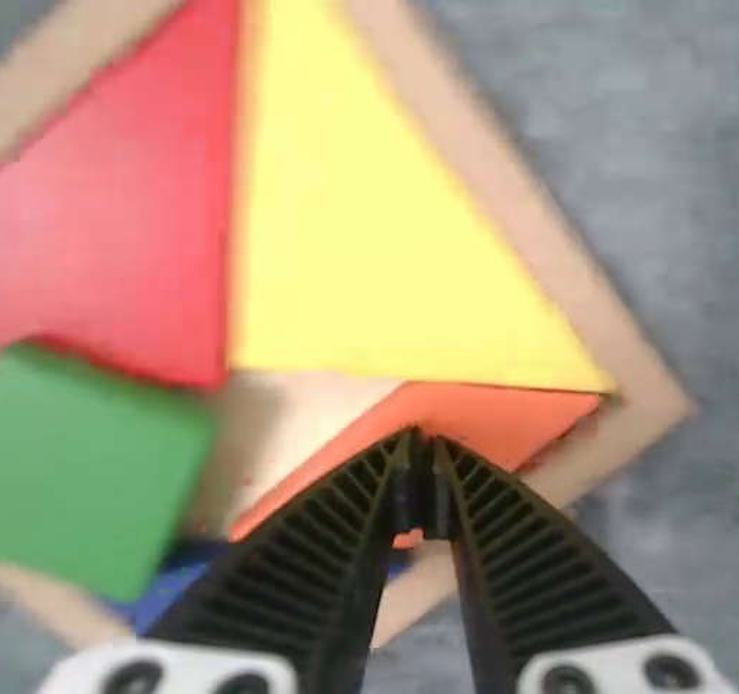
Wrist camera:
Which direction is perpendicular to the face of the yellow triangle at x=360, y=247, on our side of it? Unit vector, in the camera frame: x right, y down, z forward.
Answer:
[-0.07, 0.30, -0.95]
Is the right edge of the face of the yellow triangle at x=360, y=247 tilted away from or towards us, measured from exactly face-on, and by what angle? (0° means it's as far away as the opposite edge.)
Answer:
5 degrees towards
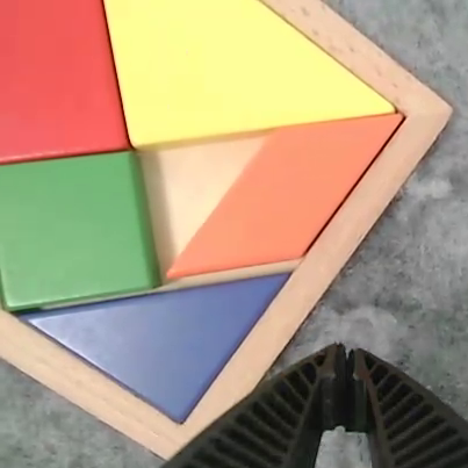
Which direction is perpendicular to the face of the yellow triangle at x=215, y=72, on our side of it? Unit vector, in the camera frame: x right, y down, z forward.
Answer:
[-0.11, -0.06, -0.99]
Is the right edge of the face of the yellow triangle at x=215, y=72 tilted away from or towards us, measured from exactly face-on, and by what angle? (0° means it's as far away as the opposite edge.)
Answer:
8 degrees towards
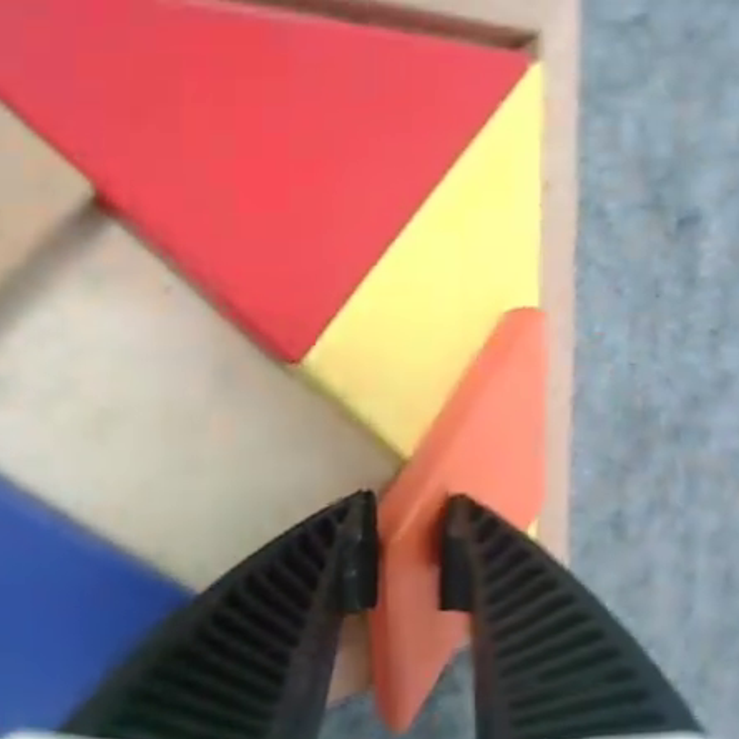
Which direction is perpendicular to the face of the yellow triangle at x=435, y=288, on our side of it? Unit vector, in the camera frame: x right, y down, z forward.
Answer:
[0.55, 0.16, -0.82]
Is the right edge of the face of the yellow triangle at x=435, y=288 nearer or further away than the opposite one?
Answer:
further away
